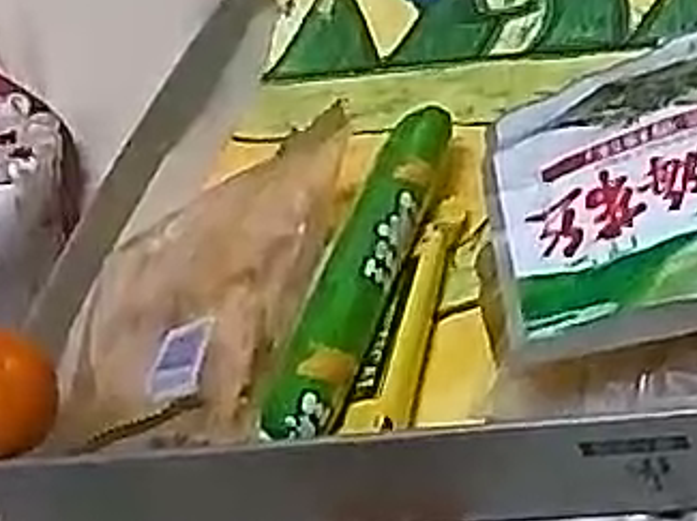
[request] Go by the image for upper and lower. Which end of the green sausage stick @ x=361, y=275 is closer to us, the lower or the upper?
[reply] the lower end
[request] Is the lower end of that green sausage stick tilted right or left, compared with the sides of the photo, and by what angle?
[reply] left by 24 degrees
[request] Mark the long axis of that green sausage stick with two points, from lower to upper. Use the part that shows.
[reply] x=286, y=446 and x=439, y=106
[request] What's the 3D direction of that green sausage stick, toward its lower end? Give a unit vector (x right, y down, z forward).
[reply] [-0.28, 0.62, -0.73]
